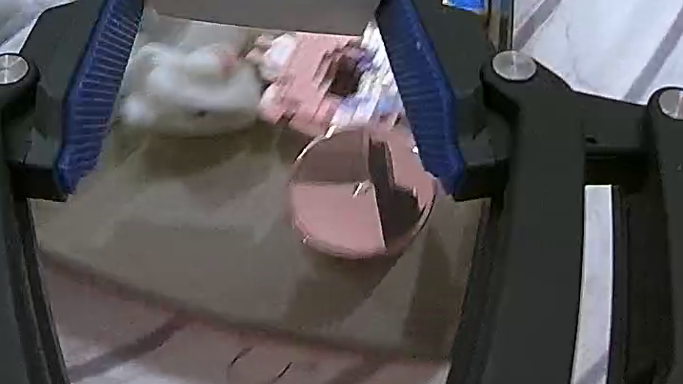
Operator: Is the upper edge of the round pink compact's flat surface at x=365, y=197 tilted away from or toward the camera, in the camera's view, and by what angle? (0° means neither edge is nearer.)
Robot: Away from the camera by 8°
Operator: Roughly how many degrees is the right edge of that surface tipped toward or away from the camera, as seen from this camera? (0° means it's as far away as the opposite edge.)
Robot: Toward the camera by 1°
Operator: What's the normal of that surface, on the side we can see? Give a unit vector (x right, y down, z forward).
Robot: x=-0.05, y=-0.15, z=-0.99
